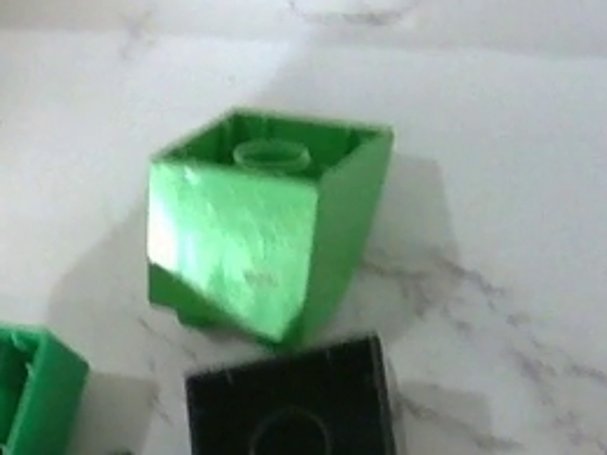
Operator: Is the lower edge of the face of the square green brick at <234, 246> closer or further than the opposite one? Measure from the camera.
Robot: further
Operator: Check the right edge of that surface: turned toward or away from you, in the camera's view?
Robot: toward
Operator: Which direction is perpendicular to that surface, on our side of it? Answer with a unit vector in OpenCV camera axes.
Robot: (-0.39, 0.34, -0.86)
